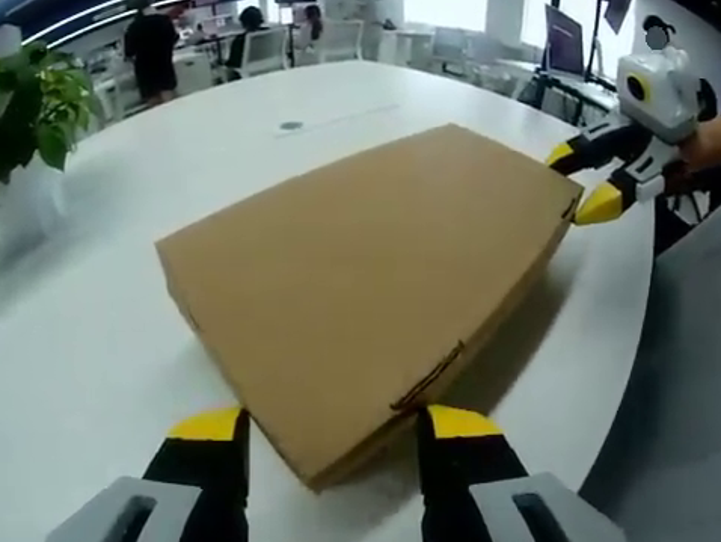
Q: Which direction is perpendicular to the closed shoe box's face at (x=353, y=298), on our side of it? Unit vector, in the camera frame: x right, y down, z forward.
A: (0.04, -0.68, -0.73)
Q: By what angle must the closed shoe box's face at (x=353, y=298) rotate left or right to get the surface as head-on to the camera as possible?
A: turn it 2° left
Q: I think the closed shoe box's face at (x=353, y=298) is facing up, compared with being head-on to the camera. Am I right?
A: yes
